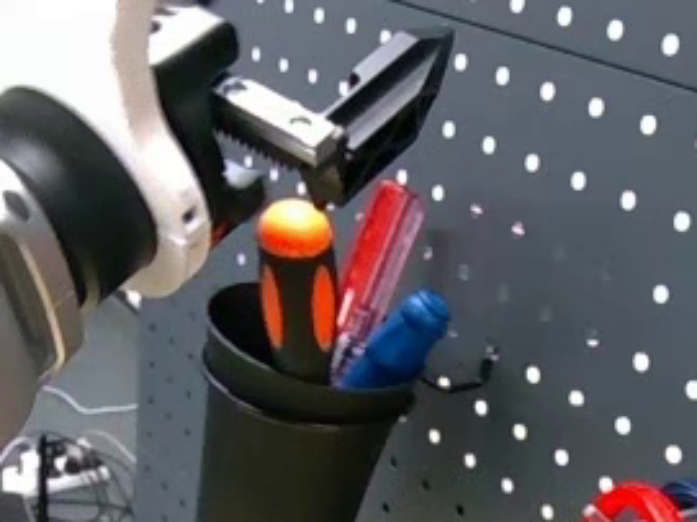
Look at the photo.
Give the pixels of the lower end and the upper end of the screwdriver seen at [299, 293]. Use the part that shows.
[303, 382] and [294, 199]
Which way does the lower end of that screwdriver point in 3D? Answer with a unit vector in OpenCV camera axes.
x=-0.01, y=0.85, z=0.53
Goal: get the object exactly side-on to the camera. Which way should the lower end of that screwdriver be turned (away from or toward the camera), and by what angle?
Turn it 34 degrees toward the camera.
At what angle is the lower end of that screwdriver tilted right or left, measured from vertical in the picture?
3 degrees right.
